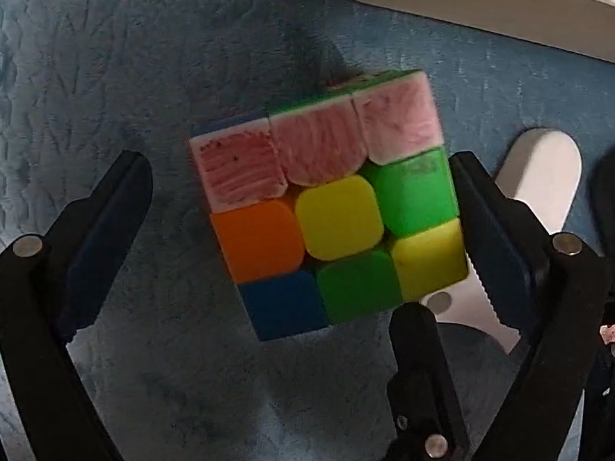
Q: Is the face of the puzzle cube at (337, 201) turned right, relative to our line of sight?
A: Yes.
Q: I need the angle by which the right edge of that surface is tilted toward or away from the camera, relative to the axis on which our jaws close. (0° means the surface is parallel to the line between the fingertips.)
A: 2° away.
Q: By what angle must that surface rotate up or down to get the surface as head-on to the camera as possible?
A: Turn it 16° up.
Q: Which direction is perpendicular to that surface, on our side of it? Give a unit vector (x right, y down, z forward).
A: [0.08, 0.34, -0.94]
